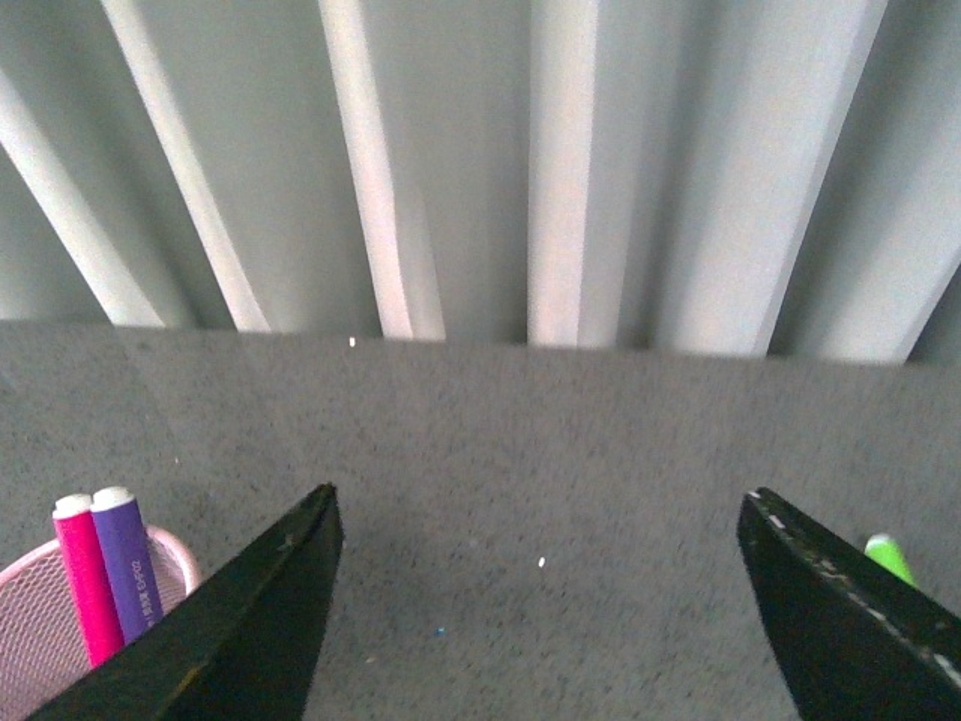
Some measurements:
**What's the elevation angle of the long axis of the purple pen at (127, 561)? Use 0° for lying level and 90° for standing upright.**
54°

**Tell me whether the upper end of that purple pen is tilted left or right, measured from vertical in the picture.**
left

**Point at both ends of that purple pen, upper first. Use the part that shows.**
(110, 487) and (145, 637)

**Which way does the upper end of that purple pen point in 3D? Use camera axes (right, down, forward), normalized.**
(-0.19, -0.98, -0.05)

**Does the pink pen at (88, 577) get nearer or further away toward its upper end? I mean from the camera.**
nearer

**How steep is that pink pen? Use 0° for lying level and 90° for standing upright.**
56°

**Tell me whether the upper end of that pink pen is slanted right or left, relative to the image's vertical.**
left

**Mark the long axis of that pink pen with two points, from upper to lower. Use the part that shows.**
(67, 496) and (109, 660)

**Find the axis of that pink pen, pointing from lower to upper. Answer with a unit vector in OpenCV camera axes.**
(-0.17, -0.98, -0.09)

